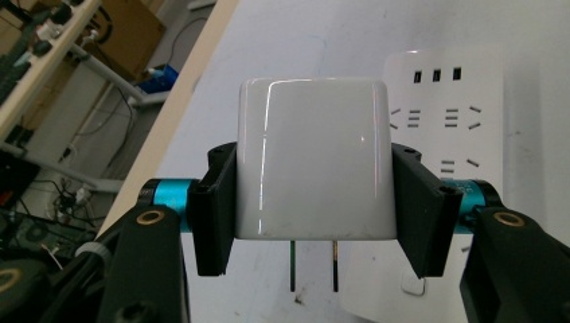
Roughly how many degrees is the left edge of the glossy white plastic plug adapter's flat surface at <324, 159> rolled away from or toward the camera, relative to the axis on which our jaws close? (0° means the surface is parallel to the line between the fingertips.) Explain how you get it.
Normal (right, down, forward): (0.11, -0.12, -0.99)
Line between the fingertips: (1.00, 0.01, 0.00)
Result: toward the camera by 6 deg
